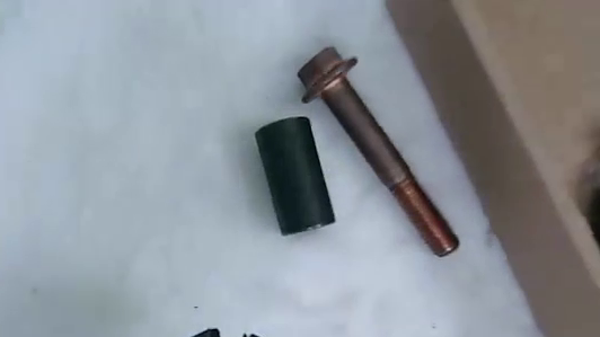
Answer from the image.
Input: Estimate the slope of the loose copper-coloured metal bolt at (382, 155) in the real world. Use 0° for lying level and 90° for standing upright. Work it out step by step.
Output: Ends: upper (312, 57); lower (451, 252)
Axis, lower to upper (right, down, forward): x=-0.60, y=-0.80, z=0.03
Up: x=0.12, y=-0.16, z=-0.98
Result: 1°
